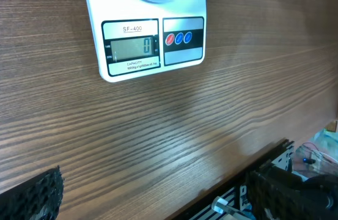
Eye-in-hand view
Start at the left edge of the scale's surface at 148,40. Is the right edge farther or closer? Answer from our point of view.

farther

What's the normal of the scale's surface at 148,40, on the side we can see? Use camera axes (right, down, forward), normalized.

[0.61, 0.30, -0.73]

